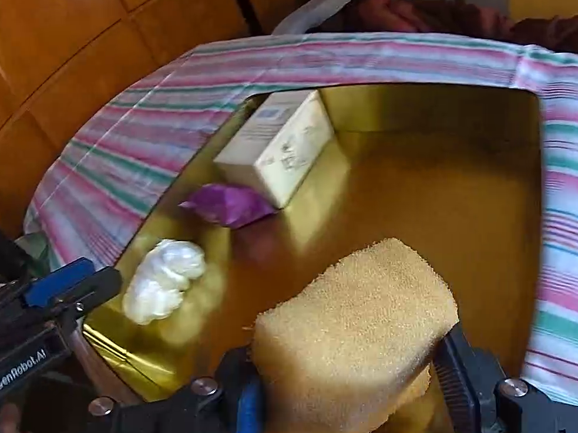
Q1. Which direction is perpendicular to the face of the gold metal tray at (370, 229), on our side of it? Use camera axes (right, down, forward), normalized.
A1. x=-0.39, y=-0.61, z=-0.68

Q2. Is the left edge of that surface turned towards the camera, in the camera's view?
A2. no

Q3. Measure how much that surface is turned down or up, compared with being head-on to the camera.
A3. 37 deg up

